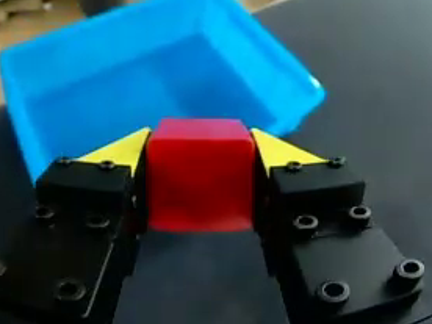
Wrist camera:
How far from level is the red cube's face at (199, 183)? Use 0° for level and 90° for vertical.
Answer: 41 deg
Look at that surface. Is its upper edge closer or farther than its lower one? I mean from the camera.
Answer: Closer
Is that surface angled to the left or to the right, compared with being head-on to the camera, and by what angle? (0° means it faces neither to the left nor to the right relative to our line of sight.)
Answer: 0 deg
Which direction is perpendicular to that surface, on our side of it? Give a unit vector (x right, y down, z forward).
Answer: (0.05, 0.34, -0.94)
